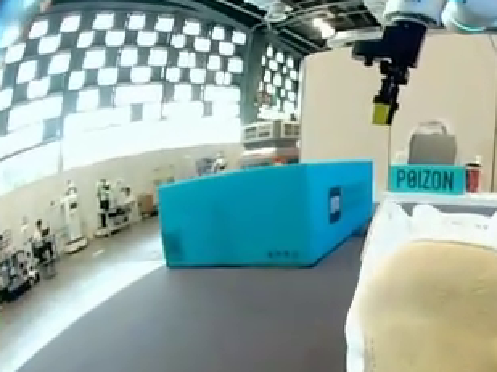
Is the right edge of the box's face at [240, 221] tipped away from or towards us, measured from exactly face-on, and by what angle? towards by 35 deg
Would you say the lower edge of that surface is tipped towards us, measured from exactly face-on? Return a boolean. false
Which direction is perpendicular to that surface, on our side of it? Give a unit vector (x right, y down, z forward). x=-0.55, y=0.12, z=-0.83
